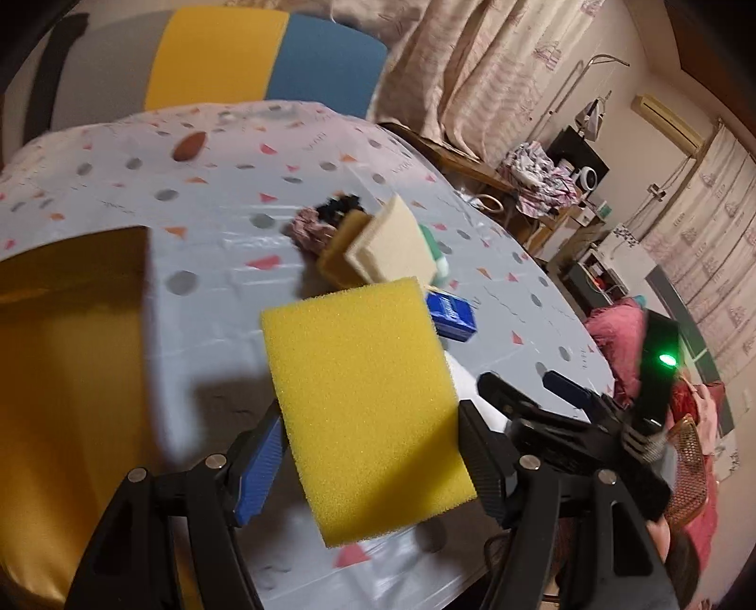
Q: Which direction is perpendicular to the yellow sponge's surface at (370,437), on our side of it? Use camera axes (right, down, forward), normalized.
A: (0.15, -0.33, -0.93)
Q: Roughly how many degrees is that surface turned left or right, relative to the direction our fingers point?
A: 8° right
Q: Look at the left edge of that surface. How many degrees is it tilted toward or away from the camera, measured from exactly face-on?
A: 7° toward
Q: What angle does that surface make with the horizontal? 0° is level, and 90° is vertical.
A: 29°
